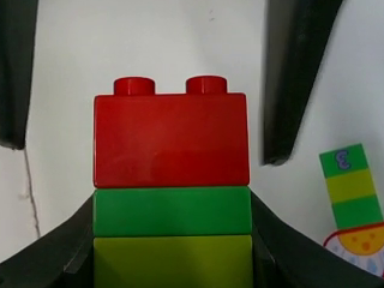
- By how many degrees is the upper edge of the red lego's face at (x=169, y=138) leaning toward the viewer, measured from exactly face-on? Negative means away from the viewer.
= -9
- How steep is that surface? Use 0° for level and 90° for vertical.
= 27 degrees
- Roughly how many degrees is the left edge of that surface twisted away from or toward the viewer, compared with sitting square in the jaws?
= 0 degrees
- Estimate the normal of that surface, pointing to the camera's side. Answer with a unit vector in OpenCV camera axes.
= x=0.03, y=-0.15, z=-0.99
